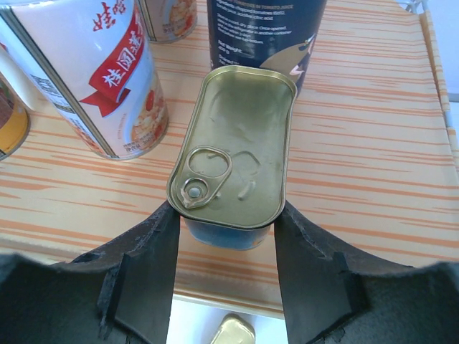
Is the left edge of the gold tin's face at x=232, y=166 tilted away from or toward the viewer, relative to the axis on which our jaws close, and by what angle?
0°
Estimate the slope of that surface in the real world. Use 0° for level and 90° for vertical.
2°
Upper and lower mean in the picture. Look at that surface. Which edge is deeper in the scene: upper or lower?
the upper edge
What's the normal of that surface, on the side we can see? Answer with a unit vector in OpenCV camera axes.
(0.01, -0.46, -0.89)
